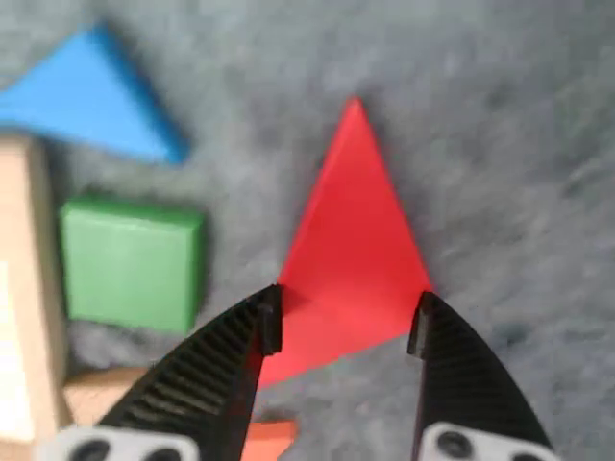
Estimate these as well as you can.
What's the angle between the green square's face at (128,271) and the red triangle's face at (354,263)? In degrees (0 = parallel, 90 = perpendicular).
1°
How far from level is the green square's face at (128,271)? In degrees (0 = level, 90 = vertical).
2°
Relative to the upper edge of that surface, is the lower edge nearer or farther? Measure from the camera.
Farther
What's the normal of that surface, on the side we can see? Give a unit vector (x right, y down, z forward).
(-0.04, 0.48, -0.88)
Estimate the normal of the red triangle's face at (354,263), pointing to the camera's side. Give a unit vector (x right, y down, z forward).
(-0.02, 0.49, -0.87)
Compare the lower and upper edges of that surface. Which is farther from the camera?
Lower
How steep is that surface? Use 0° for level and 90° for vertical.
2°
